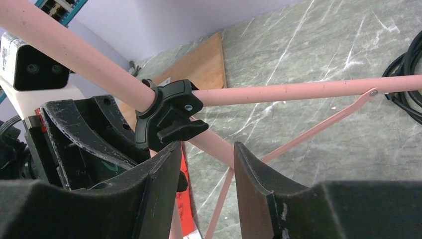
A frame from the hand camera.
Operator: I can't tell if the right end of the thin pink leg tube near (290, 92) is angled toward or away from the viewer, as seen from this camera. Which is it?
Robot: away from the viewer
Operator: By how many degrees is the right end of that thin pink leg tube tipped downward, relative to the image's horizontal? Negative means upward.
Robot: -5
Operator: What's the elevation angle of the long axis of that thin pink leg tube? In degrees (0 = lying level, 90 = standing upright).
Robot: 38°
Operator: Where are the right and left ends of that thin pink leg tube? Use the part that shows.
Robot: (421, 81) and (194, 100)
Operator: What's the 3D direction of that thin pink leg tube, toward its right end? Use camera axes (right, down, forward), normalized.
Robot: (0.99, -0.09, 0.09)
